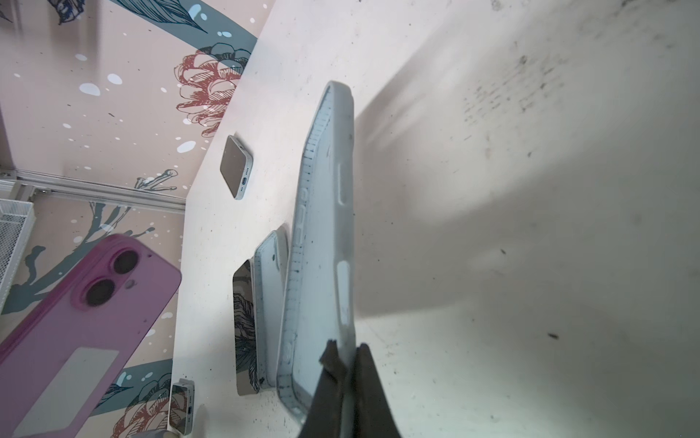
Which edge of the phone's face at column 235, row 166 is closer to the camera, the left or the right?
the right edge
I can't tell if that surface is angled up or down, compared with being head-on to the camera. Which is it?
up
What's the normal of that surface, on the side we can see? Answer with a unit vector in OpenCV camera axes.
[-0.73, -0.12, -0.67]
